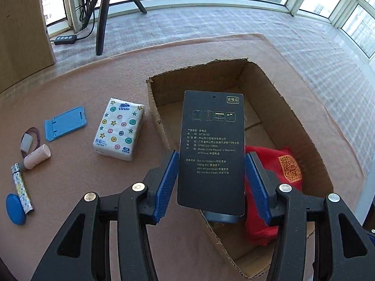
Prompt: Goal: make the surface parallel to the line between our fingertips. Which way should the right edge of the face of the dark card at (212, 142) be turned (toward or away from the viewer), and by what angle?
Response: 0 deg

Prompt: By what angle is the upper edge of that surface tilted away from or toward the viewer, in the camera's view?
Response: 10 deg away

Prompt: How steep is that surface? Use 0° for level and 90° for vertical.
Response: 18 deg

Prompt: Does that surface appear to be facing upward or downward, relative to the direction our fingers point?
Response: Up

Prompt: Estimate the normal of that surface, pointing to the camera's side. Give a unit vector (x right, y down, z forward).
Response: x=-0.11, y=-0.19, z=-0.97

